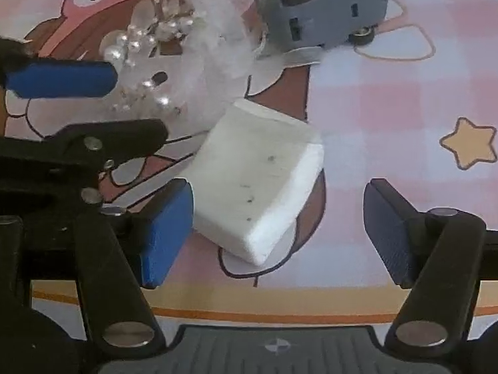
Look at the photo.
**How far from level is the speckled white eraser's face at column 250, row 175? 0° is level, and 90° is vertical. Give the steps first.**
Normal (right, down, forward): x=-0.20, y=-0.42, z=-0.89
Up: x=-0.21, y=-0.44, z=-0.87
Result: 2 degrees

